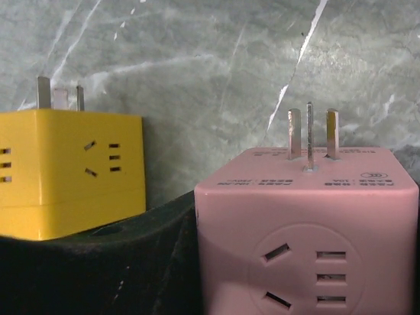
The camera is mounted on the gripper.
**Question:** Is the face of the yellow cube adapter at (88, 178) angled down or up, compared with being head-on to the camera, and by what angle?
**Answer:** 0°

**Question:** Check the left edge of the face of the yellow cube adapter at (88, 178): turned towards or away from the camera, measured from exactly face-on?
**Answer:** towards the camera

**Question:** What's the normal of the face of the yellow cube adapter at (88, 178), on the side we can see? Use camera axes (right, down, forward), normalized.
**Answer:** (0.84, -0.03, -0.54)

